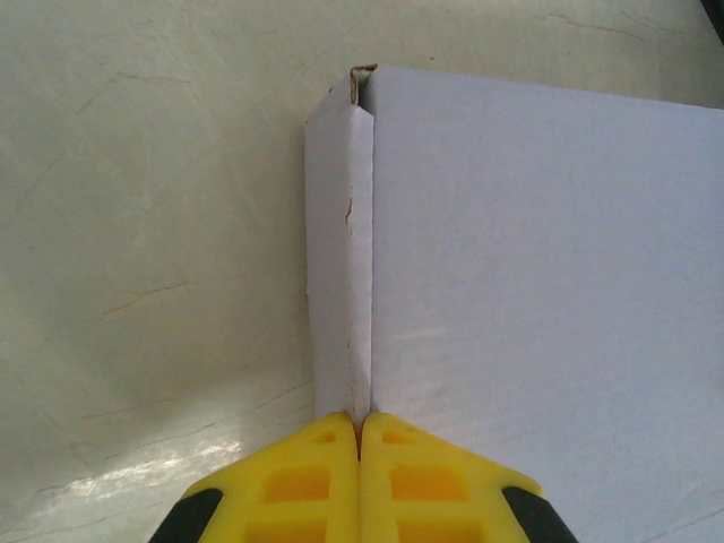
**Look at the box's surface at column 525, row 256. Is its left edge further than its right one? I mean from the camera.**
no

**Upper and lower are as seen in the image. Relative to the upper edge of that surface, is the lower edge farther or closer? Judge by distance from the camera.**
farther

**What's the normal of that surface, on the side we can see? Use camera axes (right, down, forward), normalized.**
x=0.44, y=0.14, z=-0.89

